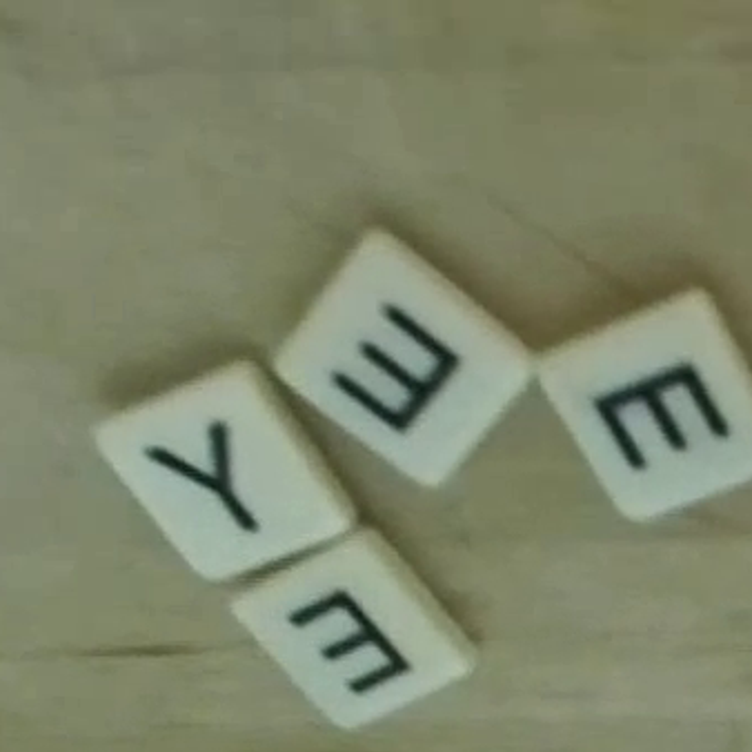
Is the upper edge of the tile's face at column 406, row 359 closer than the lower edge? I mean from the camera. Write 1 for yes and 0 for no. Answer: 1
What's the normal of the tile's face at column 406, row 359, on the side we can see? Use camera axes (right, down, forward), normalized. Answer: (-0.34, 0.39, -0.86)
